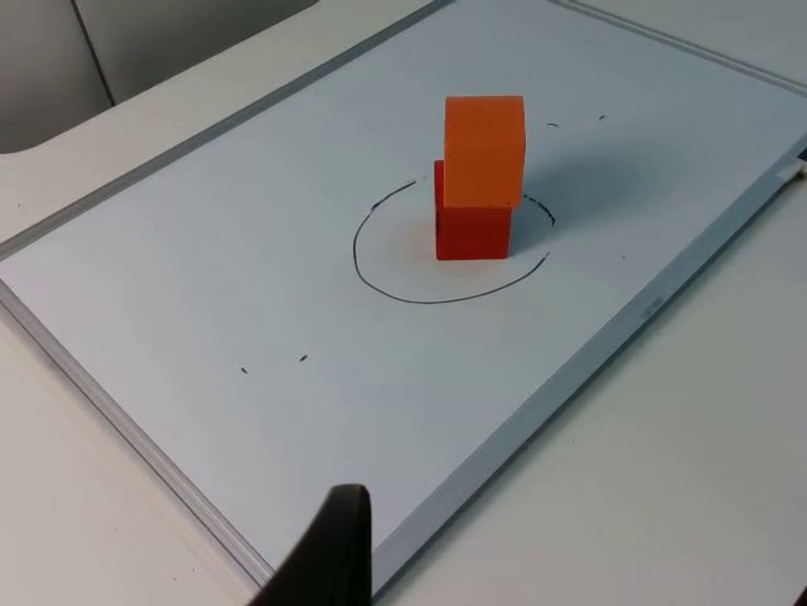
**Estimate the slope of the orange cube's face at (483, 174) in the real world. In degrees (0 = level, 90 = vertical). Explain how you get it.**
Normal (right, down, forward): (-0.04, 0.72, -0.69)
Up: (-0.06, -0.67, -0.74)
Result: 88°

